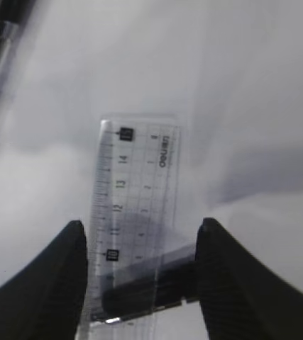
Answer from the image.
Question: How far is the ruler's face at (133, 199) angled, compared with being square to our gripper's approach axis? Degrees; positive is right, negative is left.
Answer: 1

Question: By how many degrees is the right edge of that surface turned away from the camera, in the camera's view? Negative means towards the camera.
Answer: 2

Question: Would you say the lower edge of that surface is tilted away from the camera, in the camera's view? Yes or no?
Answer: Yes.

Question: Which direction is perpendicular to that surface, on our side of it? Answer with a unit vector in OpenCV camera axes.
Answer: x=0.07, y=0.32, z=-0.94

